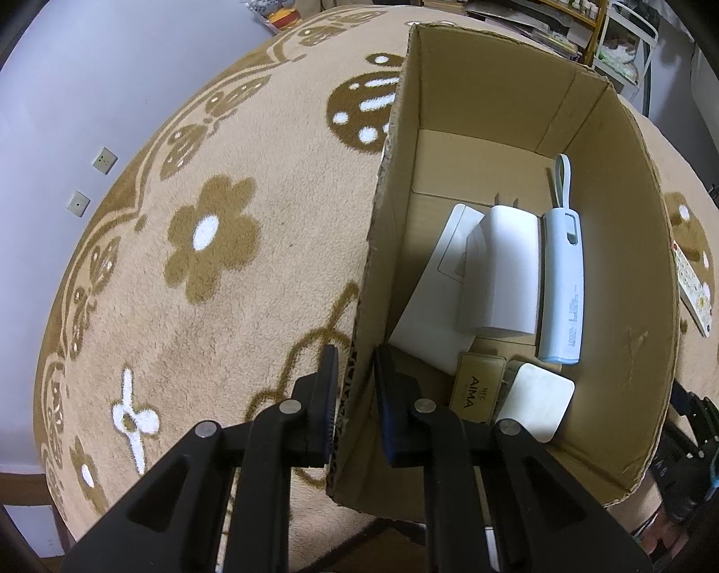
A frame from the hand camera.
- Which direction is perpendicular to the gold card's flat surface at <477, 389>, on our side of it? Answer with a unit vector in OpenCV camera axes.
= x=-0.29, y=-0.11, z=-0.95
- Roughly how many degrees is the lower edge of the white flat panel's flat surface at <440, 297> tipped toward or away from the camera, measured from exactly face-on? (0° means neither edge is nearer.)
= 10 degrees toward
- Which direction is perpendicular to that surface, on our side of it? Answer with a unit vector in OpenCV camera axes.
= x=-0.12, y=-0.22, z=-0.97
